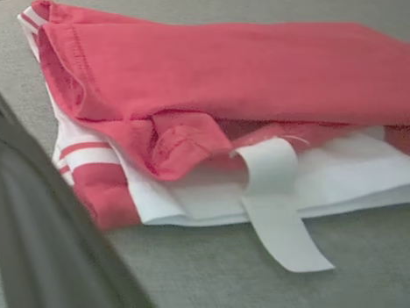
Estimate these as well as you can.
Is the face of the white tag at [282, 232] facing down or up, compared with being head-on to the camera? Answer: Up.
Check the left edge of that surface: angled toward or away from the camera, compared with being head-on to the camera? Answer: Toward the camera.
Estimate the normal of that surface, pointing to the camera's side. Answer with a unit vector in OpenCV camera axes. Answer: x=0.47, y=-0.42, z=-0.78
